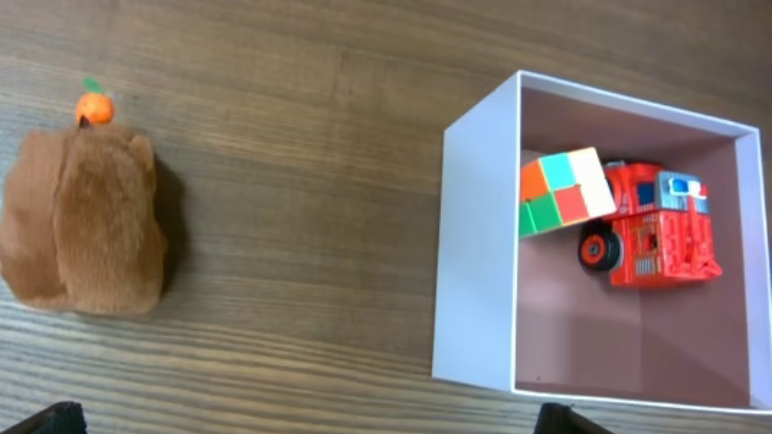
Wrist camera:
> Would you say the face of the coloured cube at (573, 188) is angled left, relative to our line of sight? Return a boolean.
false
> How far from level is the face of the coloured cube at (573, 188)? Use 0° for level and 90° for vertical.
5°
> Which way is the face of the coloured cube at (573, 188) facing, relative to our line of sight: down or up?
up
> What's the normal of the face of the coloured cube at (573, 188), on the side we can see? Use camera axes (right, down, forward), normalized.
(0.28, -0.21, -0.94)
